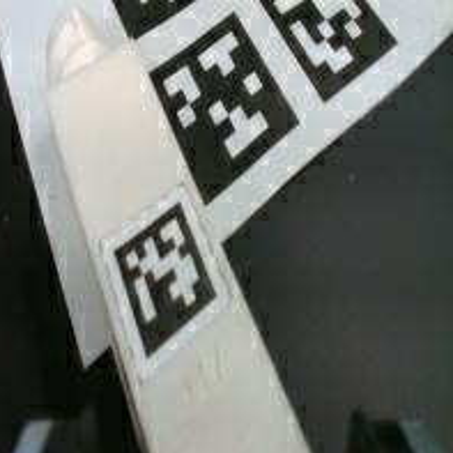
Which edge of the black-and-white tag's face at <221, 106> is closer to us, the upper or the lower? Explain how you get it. Normal (right, down, forward): x=0.09, y=-0.59, z=-0.80
Result: lower
